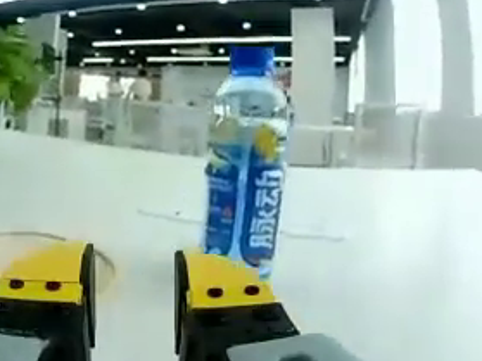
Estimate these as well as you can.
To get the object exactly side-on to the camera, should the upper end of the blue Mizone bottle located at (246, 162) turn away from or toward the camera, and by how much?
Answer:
Turn it 7° away from the camera
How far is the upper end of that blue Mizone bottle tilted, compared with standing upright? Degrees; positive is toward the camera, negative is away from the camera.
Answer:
-2
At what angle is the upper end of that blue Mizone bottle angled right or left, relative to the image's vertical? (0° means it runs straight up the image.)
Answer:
4° right
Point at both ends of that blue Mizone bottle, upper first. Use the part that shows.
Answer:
(249, 47) and (235, 276)
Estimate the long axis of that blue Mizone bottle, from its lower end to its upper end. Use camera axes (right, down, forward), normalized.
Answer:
(0.05, -0.99, -0.16)
